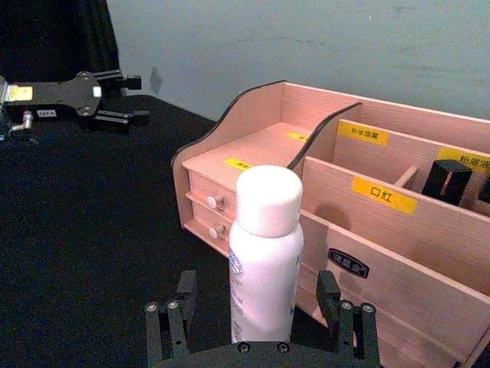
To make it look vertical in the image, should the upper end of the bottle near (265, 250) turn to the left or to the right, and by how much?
Turn it 3° to the left
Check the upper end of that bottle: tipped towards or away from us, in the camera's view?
Towards us
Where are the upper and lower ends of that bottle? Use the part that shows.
(269, 165) and (260, 345)
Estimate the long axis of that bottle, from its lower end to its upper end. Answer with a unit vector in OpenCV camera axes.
[0.01, -0.92, -0.40]
